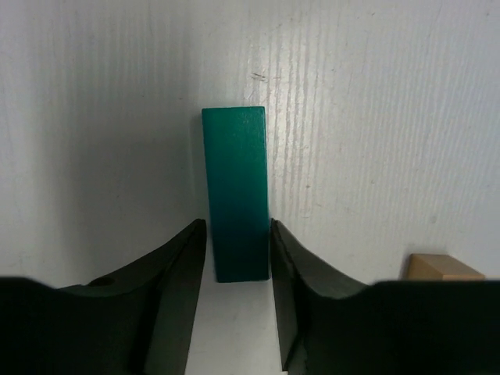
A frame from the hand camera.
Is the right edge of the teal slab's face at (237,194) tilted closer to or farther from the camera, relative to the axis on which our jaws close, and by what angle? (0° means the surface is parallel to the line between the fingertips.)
6 degrees farther
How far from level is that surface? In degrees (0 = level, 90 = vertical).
1 degree
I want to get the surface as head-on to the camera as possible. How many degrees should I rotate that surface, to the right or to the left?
turn it 4 degrees left
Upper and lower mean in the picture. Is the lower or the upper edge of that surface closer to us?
upper
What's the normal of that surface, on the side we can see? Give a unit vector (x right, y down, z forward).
(0.11, 0.23, -0.97)
